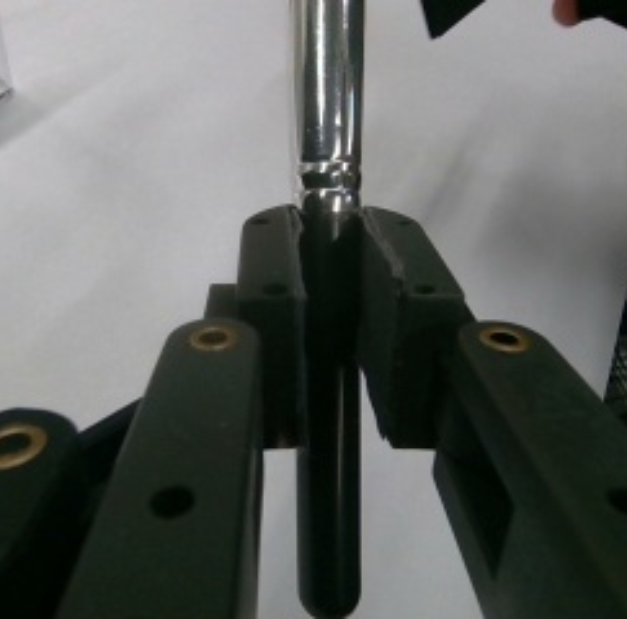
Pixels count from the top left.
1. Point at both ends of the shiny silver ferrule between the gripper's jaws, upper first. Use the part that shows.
<326, 0> and <327, 212>
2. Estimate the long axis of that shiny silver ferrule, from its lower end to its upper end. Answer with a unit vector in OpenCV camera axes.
x=0.00, y=-1.00, z=-0.10
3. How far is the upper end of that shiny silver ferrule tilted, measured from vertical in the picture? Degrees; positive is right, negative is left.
0
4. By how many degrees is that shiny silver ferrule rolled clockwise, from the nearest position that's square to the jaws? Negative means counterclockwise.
0
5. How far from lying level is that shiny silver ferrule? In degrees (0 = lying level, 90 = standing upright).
39°
